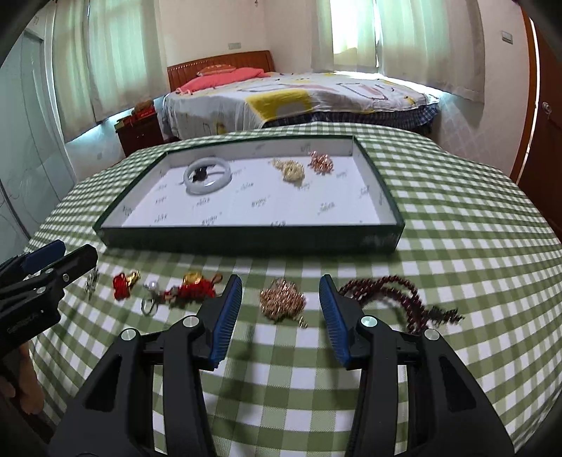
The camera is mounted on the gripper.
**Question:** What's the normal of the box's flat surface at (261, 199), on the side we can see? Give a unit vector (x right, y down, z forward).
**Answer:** (-0.09, -0.73, -0.68)

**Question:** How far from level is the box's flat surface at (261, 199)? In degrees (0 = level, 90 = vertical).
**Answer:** 1 degree

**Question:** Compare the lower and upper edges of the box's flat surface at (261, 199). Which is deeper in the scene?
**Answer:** upper

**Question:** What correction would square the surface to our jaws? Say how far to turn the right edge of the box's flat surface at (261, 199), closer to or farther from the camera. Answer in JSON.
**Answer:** {"turn": "farther", "degrees": 5}

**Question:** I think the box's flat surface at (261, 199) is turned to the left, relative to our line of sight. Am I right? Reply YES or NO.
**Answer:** YES

